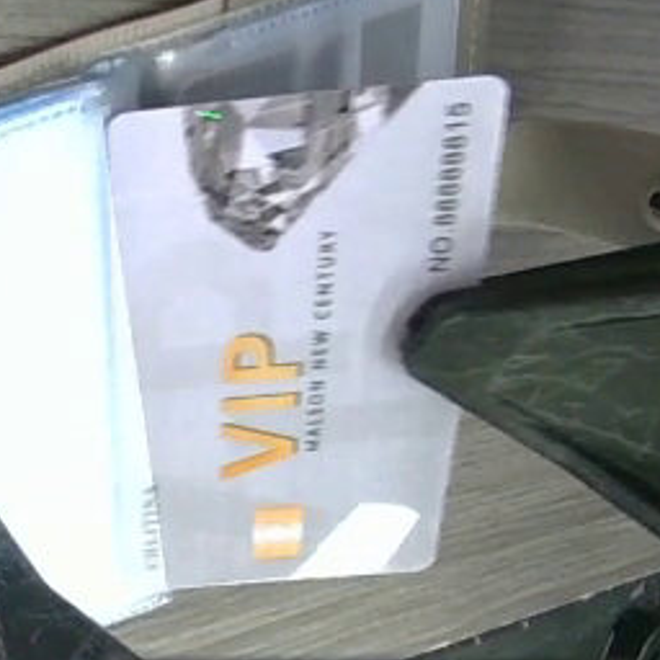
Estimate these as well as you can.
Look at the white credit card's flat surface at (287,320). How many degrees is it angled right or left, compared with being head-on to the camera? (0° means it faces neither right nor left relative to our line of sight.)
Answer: 22 degrees right
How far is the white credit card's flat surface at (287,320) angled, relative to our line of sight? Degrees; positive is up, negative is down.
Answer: -25
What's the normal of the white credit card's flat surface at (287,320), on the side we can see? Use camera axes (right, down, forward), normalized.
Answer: x=0.38, y=0.40, z=-0.83
